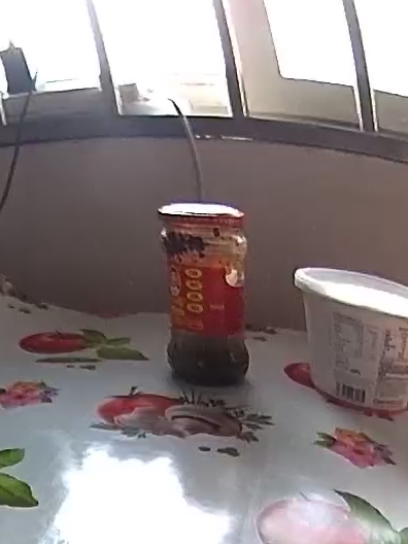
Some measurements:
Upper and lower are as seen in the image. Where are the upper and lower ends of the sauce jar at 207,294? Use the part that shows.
202,203 and 206,386
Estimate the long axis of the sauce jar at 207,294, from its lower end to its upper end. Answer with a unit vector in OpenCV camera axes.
(0.03, -0.98, -0.19)
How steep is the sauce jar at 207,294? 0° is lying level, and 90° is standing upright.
88°
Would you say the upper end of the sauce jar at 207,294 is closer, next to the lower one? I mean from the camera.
Yes
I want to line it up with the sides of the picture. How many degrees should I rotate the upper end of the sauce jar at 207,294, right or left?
Turn it right by 1°
